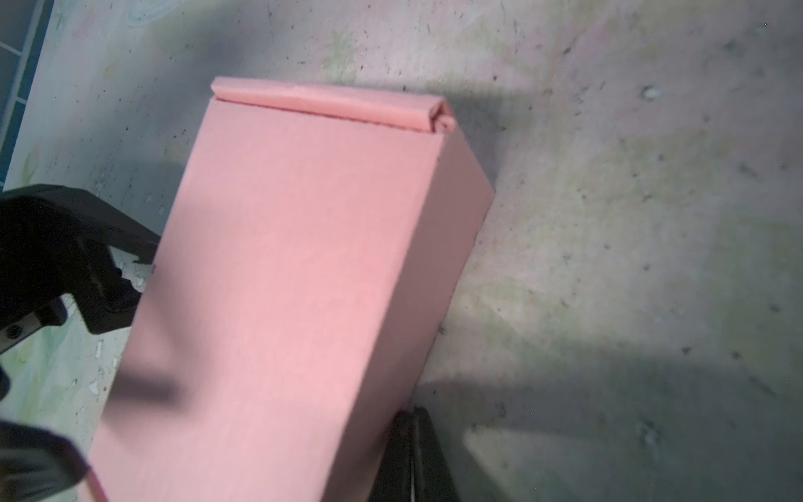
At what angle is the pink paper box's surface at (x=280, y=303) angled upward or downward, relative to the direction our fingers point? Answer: upward by 36 deg
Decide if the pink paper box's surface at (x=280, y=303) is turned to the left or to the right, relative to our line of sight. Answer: to the left
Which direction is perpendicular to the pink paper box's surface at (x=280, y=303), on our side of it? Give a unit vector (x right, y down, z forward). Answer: (-0.42, -0.19, -0.89)
